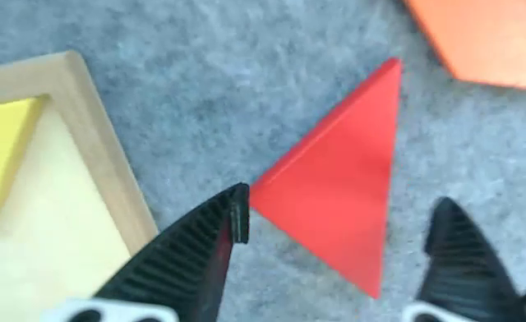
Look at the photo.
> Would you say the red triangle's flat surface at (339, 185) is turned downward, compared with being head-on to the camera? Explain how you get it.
Normal (right, down, forward): (-0.01, 0.51, -0.86)
Result: Yep
